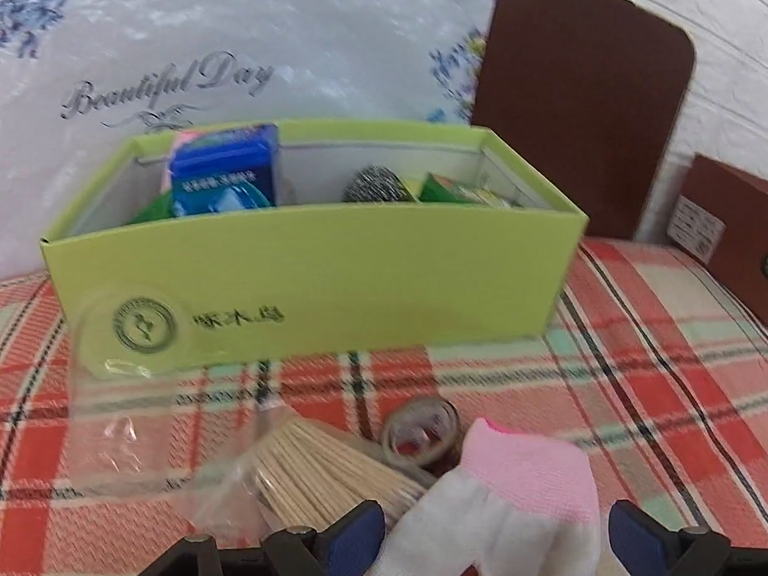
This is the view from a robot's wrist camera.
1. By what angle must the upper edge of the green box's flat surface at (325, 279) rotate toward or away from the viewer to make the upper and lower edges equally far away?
turn it away from the viewer by 35°
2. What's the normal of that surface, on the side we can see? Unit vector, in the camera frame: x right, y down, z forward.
x=0.17, y=0.58, z=-0.79
